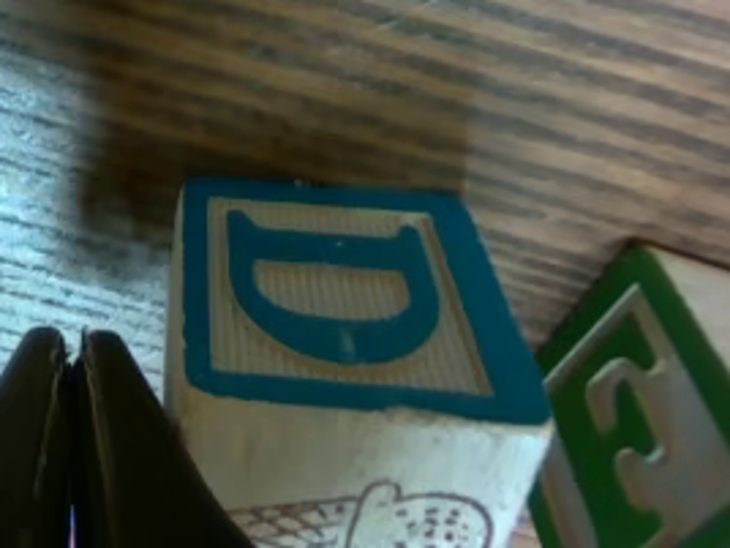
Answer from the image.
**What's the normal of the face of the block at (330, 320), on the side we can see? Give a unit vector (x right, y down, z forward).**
(0.21, -0.65, -0.73)

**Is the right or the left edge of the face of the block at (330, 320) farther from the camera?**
right

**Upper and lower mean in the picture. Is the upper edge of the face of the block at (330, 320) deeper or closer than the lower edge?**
deeper

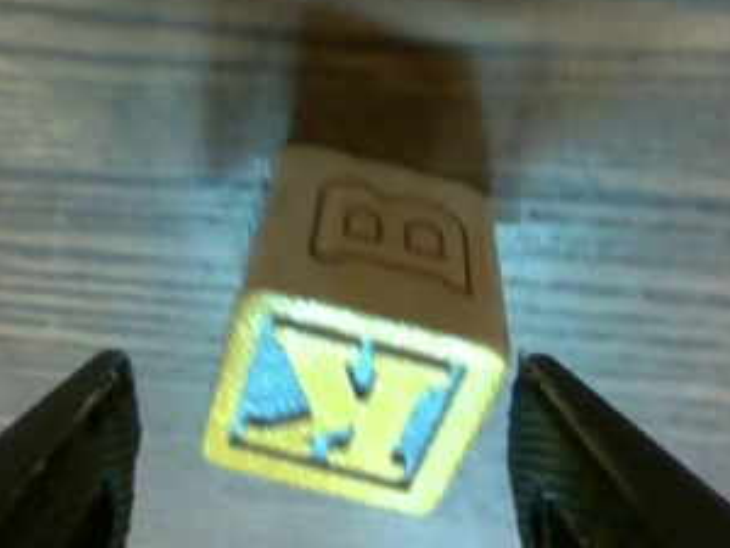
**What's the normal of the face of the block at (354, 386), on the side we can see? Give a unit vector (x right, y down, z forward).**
(-0.04, 0.56, -0.83)

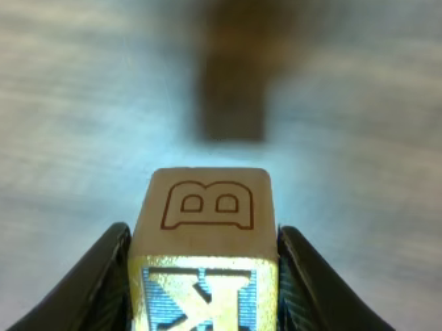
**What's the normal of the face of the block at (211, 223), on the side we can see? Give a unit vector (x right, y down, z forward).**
(-0.02, -0.82, -0.58)

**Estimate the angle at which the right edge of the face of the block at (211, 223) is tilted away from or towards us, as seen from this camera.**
3° towards

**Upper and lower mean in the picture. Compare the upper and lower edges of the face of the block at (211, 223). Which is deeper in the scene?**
upper

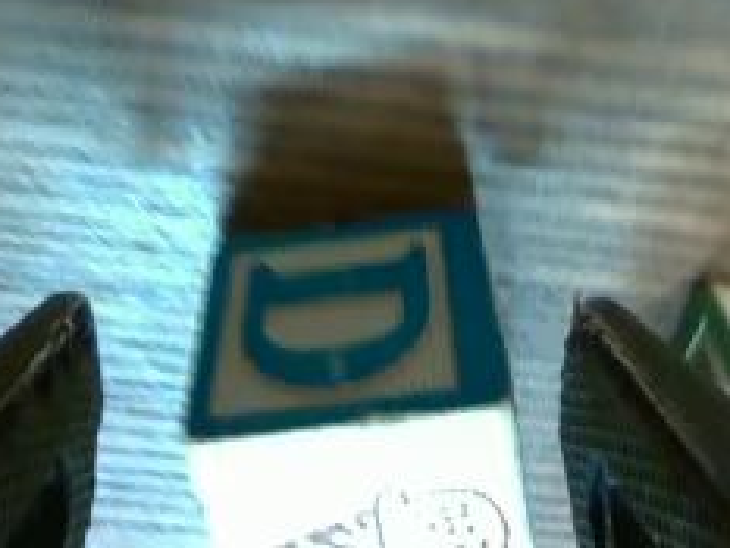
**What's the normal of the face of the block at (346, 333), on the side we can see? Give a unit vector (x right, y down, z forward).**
(-0.16, -0.74, -0.65)

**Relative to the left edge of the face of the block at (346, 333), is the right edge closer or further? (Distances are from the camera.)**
closer

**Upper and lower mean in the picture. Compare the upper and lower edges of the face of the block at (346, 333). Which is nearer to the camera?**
lower

